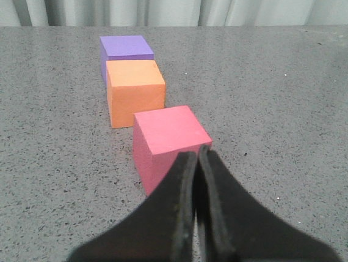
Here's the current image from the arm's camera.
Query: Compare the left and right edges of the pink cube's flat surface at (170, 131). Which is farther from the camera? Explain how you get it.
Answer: Normal (right, down, forward): x=0.10, y=-0.76, z=-0.65
Result: Right
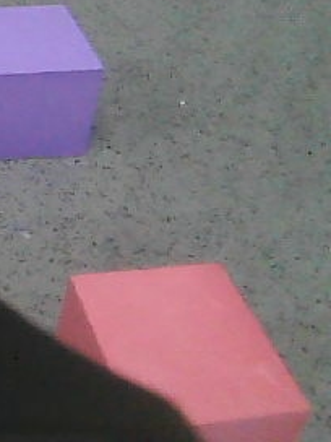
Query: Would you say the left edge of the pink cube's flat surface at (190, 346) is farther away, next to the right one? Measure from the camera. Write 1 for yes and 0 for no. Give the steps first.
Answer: Normal (right, down, forward): x=0.24, y=-0.68, z=-0.69
Result: 0
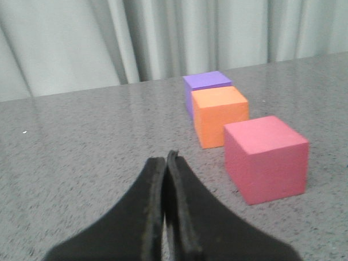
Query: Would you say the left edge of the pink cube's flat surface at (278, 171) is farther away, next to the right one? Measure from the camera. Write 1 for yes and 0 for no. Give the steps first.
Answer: Normal (right, down, forward): x=0.20, y=0.44, z=-0.87
Result: 0
